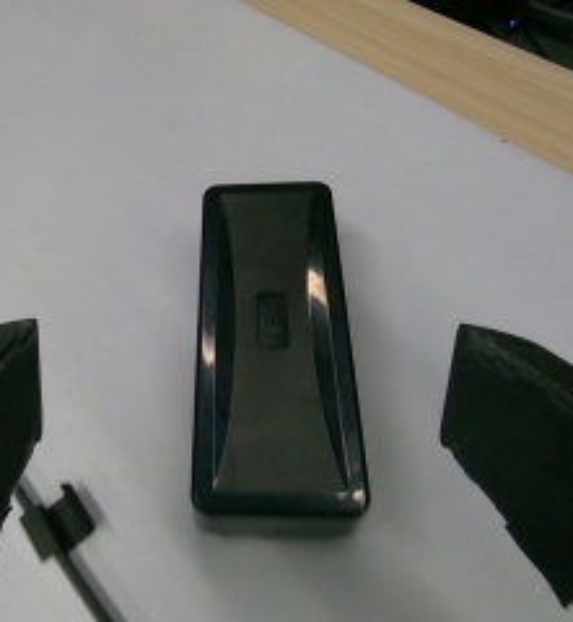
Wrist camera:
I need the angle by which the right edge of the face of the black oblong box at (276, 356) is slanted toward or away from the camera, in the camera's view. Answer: away from the camera by 2°
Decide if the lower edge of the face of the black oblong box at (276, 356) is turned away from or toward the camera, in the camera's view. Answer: toward the camera
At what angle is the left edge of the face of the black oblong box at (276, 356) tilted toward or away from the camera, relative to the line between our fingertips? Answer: away from the camera by 7°
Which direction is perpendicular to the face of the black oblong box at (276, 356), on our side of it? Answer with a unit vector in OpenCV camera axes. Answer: x=0.04, y=-0.51, z=-0.86
